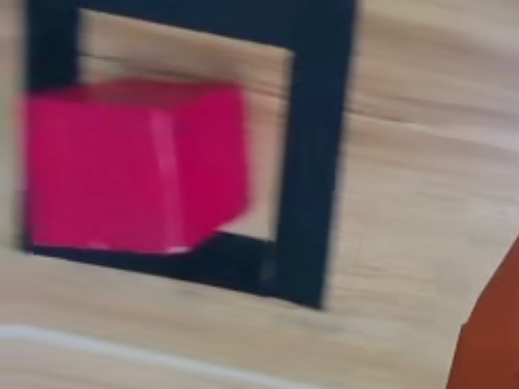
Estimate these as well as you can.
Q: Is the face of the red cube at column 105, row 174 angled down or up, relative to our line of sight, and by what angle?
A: 16° down
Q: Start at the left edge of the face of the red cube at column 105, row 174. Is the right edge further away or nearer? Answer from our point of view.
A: nearer
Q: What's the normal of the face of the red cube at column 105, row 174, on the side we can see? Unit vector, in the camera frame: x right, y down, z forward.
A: [-0.47, 0.24, -0.85]
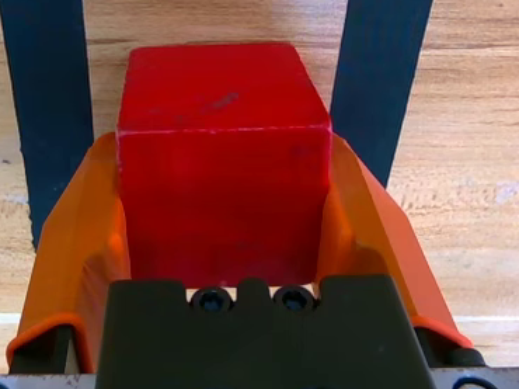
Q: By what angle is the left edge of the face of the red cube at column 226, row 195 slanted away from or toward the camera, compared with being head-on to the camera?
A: 4° toward
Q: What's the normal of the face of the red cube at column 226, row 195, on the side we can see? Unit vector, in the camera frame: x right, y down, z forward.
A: [0.11, 0.58, -0.81]
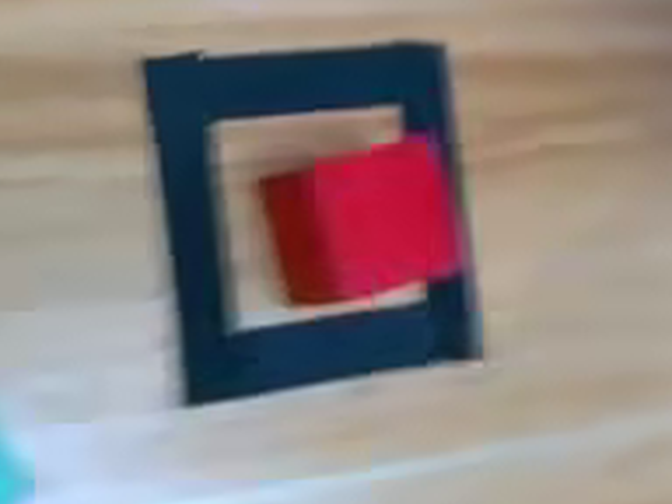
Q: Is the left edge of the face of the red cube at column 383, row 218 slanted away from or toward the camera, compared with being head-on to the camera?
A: toward
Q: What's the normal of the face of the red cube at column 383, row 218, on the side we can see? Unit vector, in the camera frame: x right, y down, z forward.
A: [0.45, -0.05, -0.89]
